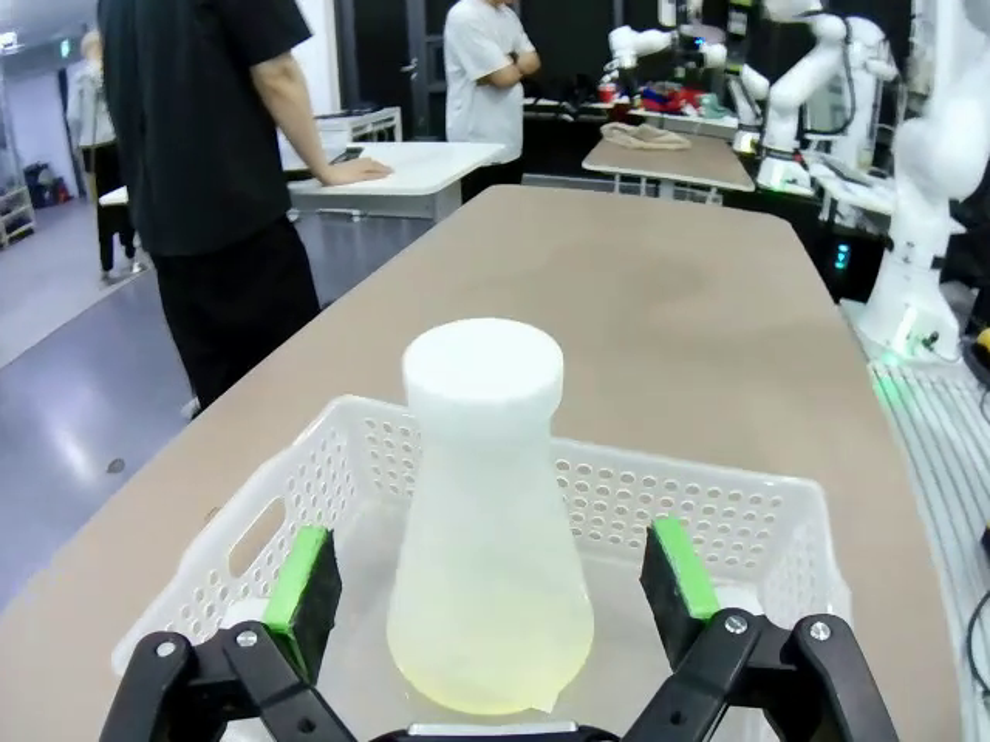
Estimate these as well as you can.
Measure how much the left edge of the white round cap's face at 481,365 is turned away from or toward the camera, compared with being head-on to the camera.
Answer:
Away by 1 degree.
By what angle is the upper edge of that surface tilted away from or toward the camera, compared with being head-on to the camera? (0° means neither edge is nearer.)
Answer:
Away by 58 degrees.
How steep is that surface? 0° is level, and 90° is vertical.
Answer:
1 degree.
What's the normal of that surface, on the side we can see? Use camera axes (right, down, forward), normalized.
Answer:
(0.00, -0.84, -0.54)
